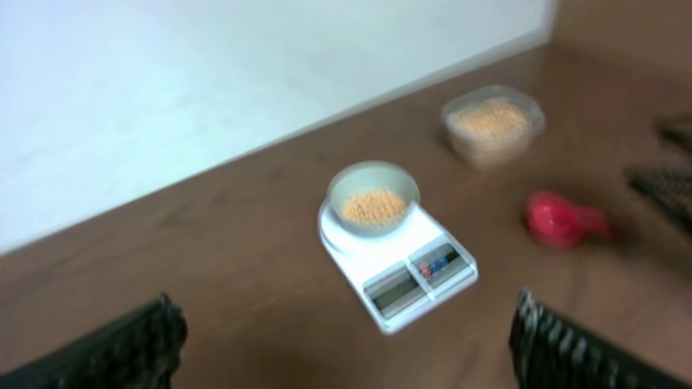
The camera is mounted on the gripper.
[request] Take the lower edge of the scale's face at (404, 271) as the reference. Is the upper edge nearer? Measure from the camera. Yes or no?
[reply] no
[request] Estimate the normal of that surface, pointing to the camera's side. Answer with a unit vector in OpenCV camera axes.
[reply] (0.00, -0.64, -0.77)
